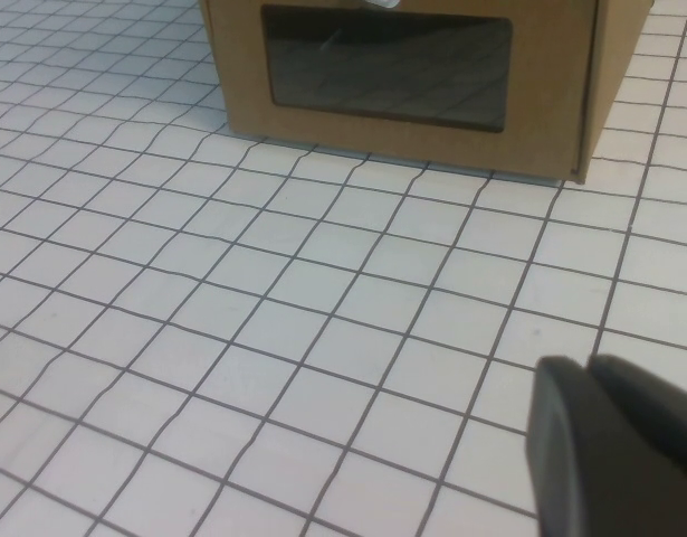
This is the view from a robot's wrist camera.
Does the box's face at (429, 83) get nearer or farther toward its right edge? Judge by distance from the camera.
nearer

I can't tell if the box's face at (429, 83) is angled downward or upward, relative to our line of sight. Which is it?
down

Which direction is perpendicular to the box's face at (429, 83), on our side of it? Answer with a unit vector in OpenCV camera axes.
(-0.44, 0.62, -0.65)

